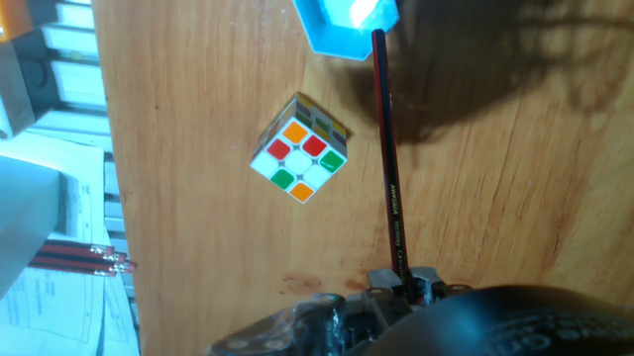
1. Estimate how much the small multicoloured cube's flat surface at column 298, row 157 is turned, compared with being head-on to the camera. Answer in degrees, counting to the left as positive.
4
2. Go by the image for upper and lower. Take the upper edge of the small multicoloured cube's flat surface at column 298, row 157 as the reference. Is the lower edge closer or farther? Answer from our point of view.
Farther
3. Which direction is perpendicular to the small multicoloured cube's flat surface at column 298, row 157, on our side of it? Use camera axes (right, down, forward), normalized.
x=-0.02, y=0.50, z=-0.87
